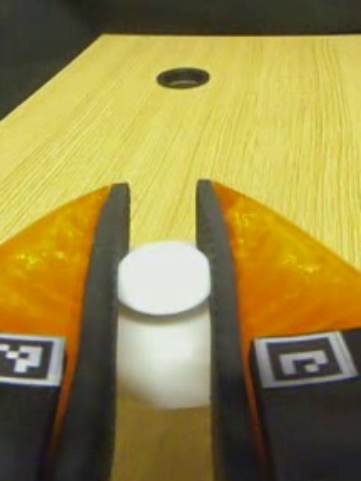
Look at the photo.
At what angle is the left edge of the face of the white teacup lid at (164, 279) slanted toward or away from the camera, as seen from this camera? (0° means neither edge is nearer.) Away by 2°
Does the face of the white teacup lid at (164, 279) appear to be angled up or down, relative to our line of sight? Up
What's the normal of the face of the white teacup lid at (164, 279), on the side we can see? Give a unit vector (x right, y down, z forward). [-0.02, -0.70, -0.71]
